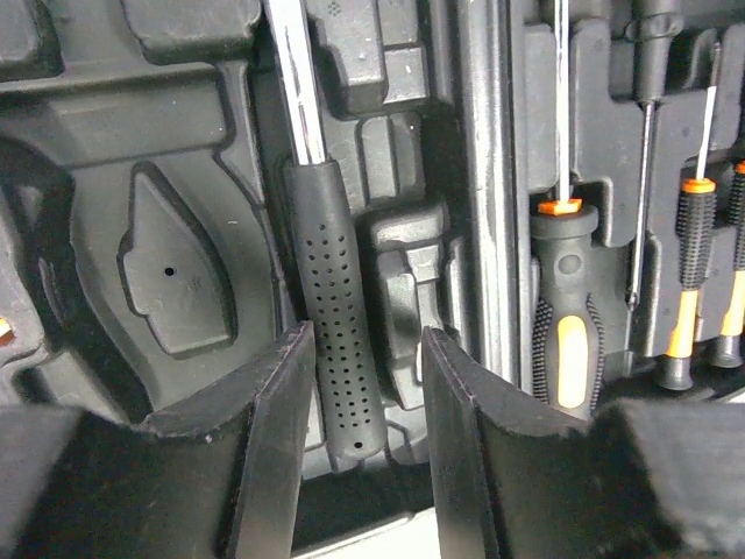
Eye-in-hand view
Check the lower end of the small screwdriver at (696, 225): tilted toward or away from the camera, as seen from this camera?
away
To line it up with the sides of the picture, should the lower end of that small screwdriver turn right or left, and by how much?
turn it right by 6°
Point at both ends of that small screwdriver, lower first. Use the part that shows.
(678, 391) and (716, 42)
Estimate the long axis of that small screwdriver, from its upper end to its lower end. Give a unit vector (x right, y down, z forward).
[0.13, 0.94, 0.32]
